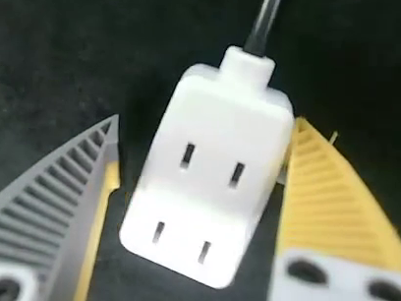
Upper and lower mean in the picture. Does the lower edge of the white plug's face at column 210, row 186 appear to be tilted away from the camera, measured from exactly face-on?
yes
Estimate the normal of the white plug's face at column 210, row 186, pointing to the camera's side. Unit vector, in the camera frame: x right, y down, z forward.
(-0.07, 0.25, -0.97)
